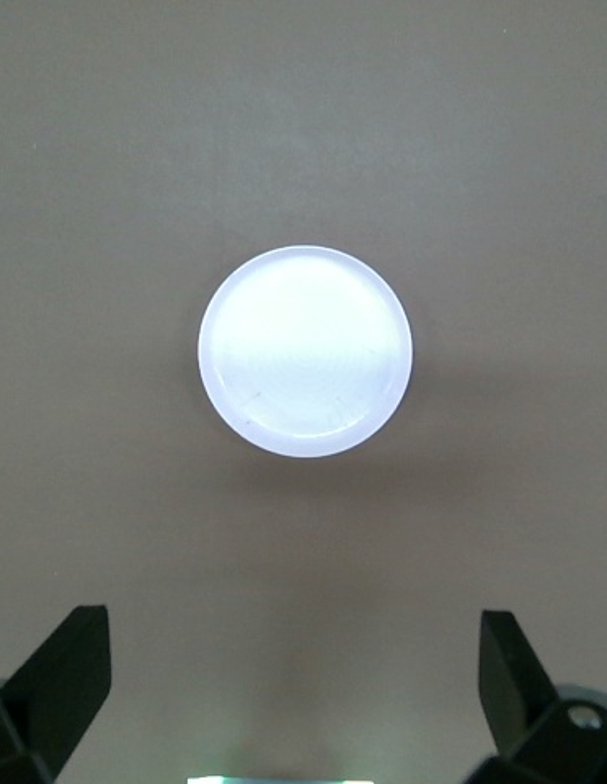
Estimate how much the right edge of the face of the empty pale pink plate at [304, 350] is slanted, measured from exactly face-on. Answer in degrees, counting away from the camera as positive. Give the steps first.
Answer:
Normal (right, down, forward): (-0.04, 0.20, -0.98)
Result: -2
